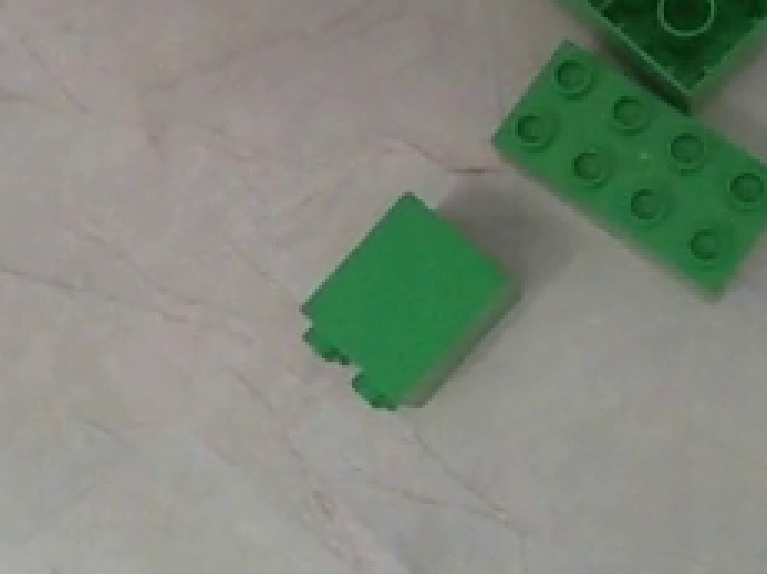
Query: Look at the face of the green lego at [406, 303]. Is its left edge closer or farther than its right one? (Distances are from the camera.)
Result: Farther.
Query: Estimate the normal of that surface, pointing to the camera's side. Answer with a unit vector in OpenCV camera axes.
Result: [-0.20, -0.11, -0.97]
